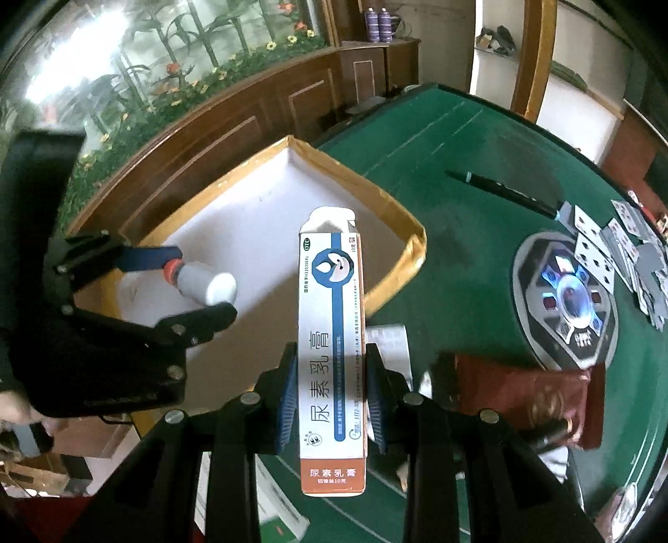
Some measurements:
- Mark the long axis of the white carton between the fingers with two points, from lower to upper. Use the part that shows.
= (335,496) and (328,207)
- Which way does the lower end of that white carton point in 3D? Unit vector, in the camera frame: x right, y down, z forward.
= [0.03, 0.94, -0.34]
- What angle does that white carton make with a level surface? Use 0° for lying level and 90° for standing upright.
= 10 degrees
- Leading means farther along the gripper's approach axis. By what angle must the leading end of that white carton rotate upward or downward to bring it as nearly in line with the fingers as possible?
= turn it 58 degrees down
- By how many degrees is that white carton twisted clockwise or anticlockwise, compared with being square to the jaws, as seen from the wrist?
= 2 degrees anticlockwise
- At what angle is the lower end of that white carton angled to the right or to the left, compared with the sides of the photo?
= 1 degree right
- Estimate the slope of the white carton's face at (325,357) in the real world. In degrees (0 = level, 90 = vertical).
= 12 degrees
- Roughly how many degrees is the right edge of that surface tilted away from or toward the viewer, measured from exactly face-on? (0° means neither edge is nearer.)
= 2 degrees toward
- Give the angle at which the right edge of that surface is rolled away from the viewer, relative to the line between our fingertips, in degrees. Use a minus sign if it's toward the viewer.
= -1
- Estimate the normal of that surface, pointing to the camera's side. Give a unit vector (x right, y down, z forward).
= [-0.01, -0.34, -0.94]
